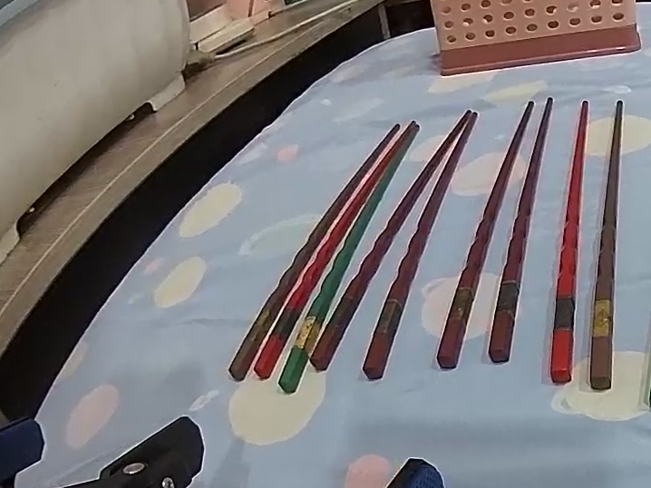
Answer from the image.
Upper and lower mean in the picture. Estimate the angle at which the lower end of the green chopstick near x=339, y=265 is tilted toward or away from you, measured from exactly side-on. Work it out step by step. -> Ends: lower x=284, y=392; upper x=406, y=144
Axis, upper to lower (right, down, forward): x=-0.35, y=0.60, z=-0.72
Result: 48° toward
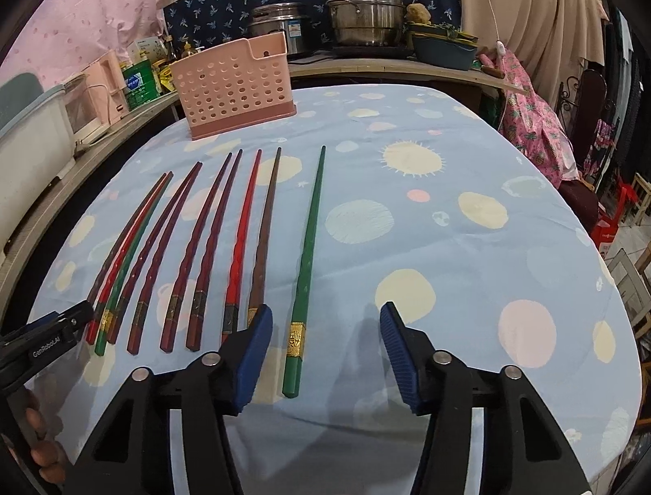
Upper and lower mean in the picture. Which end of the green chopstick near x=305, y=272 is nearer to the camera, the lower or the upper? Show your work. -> Ends: upper x=324, y=145; lower x=289, y=397
Axis, lower to upper (right, down, forward): x=0.06, y=-0.75, z=0.66
Result: Lower
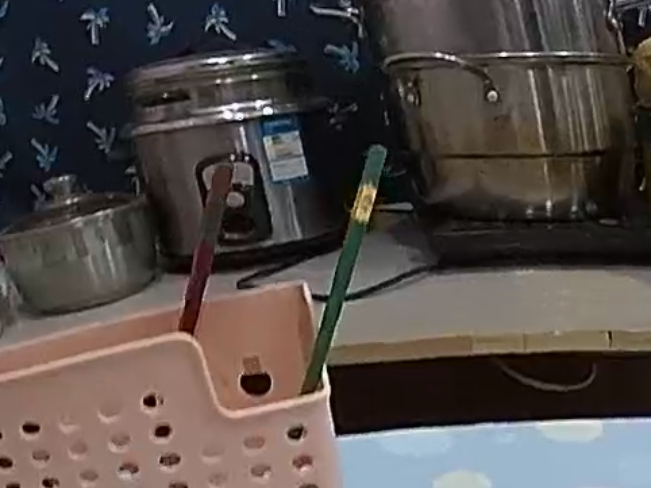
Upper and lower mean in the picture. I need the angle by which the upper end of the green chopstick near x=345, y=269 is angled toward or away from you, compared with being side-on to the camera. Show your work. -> Ends: upper x=380, y=144; lower x=307, y=395
Axis, lower to upper (right, down, forward): x=0.29, y=-0.95, z=0.14
Result: 7° away
